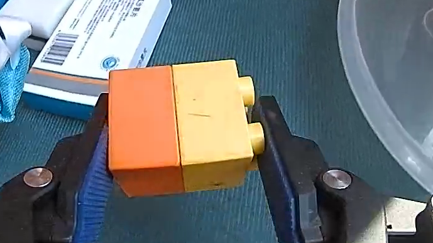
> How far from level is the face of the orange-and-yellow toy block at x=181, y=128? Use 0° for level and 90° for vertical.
9°
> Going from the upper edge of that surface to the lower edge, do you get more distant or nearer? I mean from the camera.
Nearer
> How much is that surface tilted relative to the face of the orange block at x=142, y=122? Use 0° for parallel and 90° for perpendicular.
1°
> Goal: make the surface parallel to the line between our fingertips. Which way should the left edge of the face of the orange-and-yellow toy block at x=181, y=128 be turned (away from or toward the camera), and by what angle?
Turn it toward the camera by 2°
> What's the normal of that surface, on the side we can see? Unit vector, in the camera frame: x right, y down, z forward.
(0.02, -0.46, -0.89)
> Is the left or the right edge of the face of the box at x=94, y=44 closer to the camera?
Right
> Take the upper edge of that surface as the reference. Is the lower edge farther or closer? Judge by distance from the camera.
Closer
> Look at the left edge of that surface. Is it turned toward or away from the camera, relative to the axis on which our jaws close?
Away
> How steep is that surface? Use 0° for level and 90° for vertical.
1°
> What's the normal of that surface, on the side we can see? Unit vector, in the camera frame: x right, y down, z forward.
(-0.12, -0.50, -0.86)
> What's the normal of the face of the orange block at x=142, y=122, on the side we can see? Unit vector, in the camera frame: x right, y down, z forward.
(0.01, -0.46, -0.89)
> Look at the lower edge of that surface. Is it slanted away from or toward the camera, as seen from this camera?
Toward
